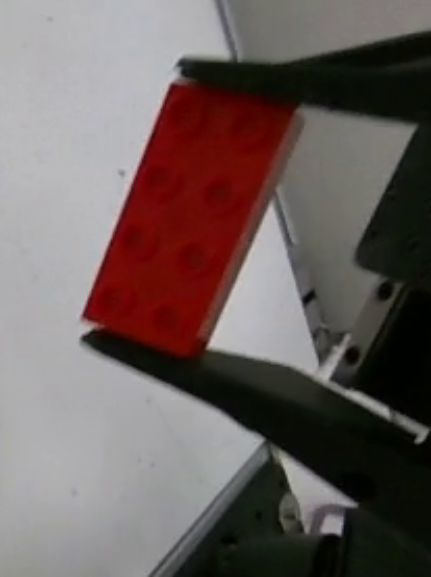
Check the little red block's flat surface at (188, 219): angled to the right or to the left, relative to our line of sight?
Left.
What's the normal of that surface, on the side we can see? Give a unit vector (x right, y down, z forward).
(-0.20, -0.03, -0.98)
